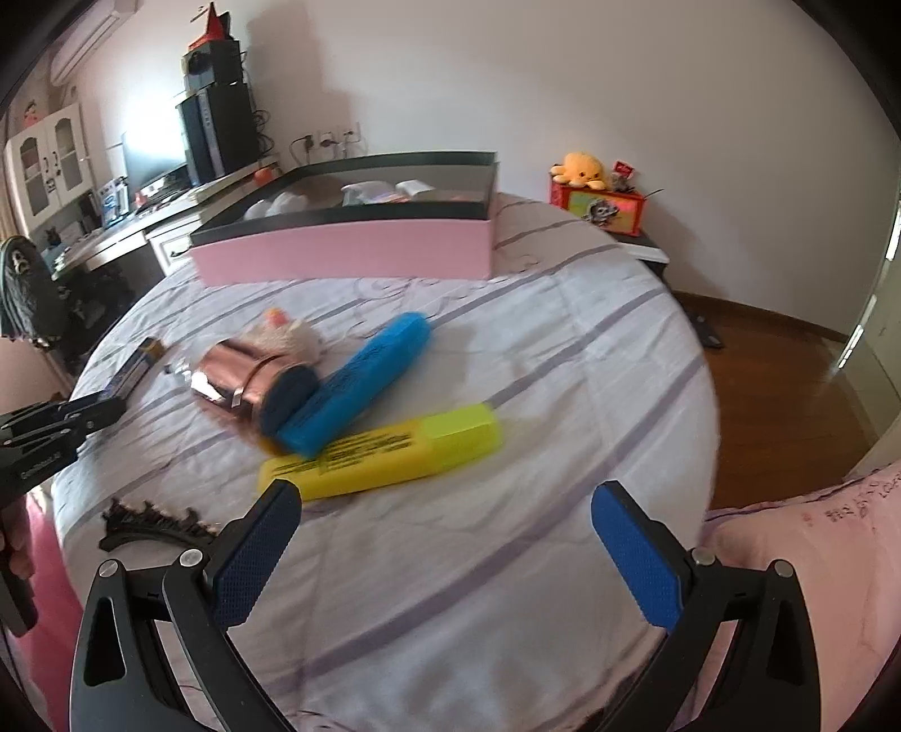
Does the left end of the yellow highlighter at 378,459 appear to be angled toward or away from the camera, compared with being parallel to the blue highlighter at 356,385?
Away
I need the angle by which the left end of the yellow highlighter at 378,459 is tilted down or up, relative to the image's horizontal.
Down by 15°
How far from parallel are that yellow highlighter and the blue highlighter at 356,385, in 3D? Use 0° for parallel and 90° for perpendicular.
48°
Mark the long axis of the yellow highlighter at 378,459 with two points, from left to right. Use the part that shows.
257,488 and 499,424
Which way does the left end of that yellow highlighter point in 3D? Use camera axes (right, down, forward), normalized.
x=-0.96, y=0.26, z=-0.14
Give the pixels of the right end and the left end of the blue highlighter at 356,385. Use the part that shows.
426,318 and 289,454
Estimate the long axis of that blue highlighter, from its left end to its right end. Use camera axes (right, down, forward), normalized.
x=0.45, y=-0.56, z=0.69
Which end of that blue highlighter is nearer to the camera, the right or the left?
Left
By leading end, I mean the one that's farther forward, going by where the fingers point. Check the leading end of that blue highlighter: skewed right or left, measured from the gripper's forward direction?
Right
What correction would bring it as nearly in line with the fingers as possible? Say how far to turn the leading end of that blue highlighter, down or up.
Turn it down by 28°
